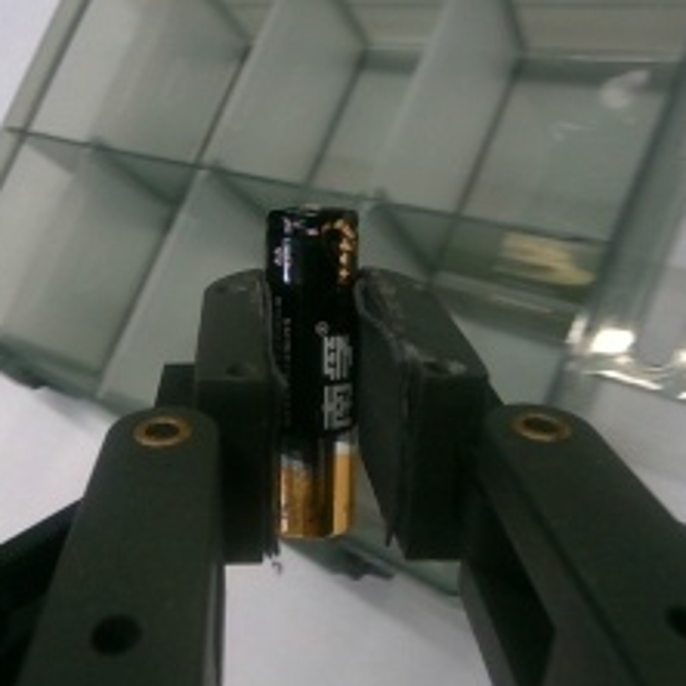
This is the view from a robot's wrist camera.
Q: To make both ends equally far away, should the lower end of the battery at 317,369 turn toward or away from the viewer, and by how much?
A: Turn it 12 deg toward the viewer.
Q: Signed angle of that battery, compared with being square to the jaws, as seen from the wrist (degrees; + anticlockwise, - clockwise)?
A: 2
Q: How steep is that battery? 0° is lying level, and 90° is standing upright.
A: 25 deg.
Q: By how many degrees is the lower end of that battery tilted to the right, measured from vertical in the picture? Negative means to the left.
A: 1
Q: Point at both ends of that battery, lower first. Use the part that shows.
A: 320,536 and 313,205
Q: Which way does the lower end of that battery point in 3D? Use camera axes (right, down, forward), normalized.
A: [0.01, 0.99, 0.16]
